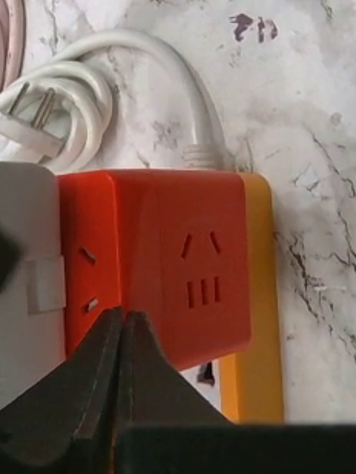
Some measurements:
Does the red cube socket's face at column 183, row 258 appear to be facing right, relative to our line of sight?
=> yep
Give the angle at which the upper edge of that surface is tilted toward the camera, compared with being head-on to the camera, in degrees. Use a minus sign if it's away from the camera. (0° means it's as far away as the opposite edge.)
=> 0
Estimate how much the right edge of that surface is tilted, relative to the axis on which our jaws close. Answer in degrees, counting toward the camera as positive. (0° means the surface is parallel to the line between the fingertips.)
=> -42
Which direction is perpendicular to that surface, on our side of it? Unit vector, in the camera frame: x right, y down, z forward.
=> x=0.70, y=-0.02, z=-0.71
